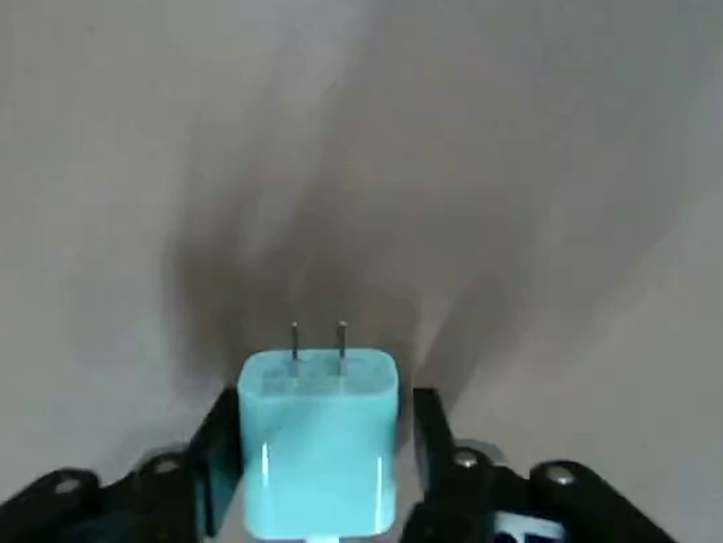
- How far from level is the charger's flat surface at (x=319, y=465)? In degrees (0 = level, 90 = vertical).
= 5 deg
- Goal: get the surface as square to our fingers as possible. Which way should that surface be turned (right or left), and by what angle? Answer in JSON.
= {"turn": "left", "degrees": 4}
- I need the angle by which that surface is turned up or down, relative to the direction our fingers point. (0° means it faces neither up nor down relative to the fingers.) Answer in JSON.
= {"direction": "down", "degrees": 2}
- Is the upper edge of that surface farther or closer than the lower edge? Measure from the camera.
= Closer
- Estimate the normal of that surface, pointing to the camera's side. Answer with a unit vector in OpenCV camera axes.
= [0.06, 0.23, -0.97]
